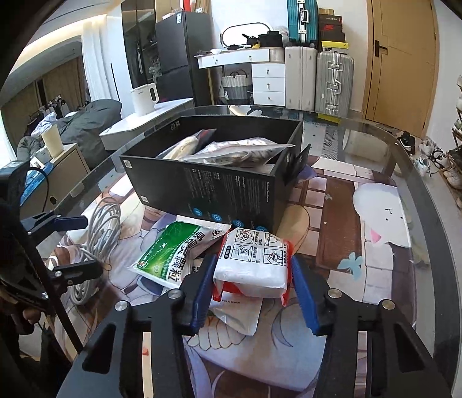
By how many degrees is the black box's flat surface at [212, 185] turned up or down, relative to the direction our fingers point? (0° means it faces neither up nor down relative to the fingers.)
Down by 32°
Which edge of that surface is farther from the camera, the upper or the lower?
The lower edge
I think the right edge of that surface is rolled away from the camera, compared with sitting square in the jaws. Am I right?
No
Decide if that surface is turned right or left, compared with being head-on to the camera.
Left
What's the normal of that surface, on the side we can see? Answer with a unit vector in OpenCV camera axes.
(-0.44, 0.63, -0.64)
